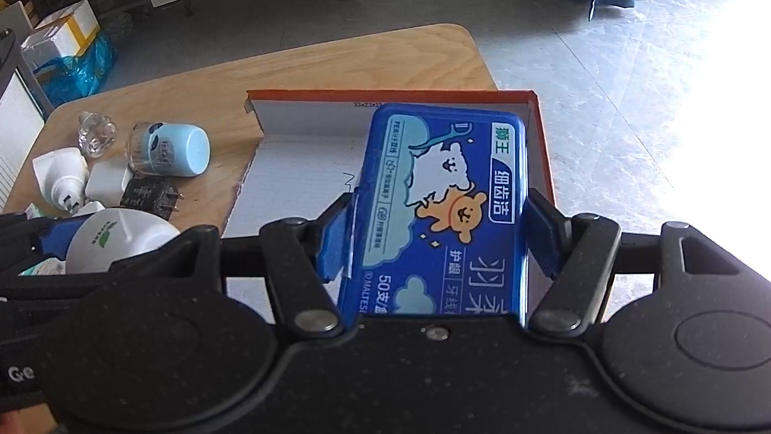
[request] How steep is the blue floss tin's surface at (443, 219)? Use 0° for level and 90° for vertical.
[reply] 11°
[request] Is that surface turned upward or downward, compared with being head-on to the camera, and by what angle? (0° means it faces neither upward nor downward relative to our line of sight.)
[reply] 20° up
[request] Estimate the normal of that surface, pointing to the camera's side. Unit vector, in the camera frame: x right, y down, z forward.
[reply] (-0.10, -0.35, -0.93)
